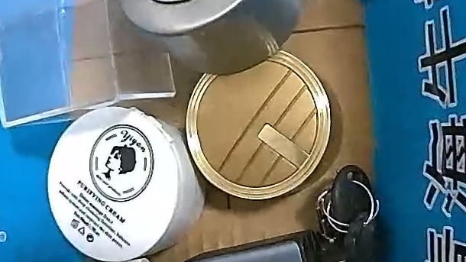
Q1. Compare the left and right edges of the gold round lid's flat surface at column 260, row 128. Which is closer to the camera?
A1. right

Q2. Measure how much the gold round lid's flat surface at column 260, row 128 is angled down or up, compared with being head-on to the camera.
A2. up by 3 degrees

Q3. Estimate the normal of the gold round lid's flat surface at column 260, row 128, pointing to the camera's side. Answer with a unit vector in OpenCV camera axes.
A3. x=-0.36, y=-0.04, z=-0.93

